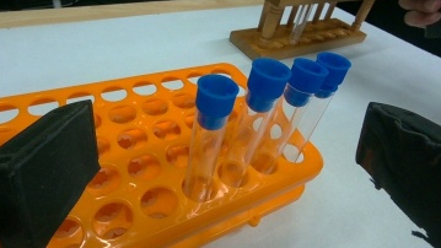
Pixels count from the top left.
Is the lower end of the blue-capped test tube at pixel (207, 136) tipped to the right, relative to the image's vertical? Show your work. Ends: lower (194, 200); upper (219, 75)
Result: no
